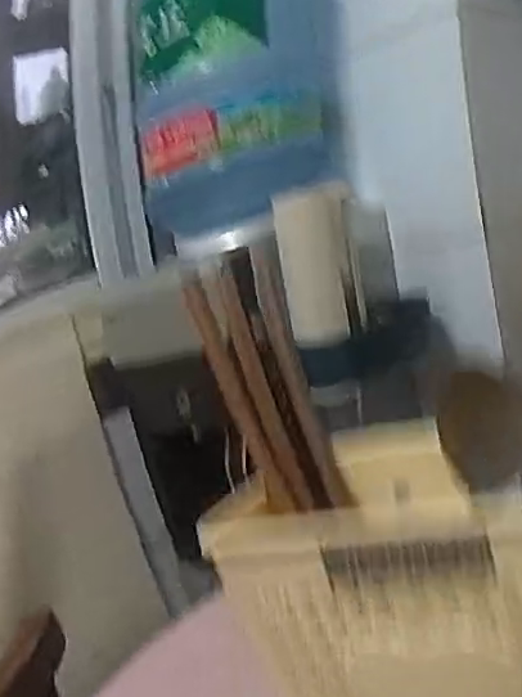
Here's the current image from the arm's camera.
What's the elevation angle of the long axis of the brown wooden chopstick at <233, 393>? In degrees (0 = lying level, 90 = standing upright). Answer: 74°
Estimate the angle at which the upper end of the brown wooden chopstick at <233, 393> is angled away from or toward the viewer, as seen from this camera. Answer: Away by 6°
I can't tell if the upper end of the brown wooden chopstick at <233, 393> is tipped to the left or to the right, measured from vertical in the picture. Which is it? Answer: Left
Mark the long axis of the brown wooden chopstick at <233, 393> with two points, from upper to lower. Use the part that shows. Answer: <187, 273> and <287, 510>
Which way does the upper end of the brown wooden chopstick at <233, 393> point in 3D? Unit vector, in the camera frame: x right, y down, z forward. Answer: [-0.42, -0.90, 0.13]
